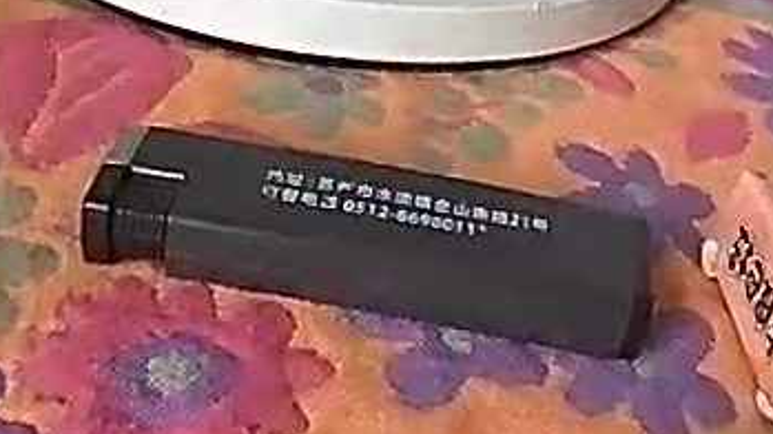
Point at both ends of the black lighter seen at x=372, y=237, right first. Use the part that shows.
x=658, y=301 and x=84, y=182
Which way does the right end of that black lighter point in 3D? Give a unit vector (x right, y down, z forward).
[0.98, 0.21, -0.01]
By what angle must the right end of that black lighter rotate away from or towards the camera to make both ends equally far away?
turn it away from the camera by 1°
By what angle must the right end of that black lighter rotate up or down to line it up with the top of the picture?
turn it up by 12°
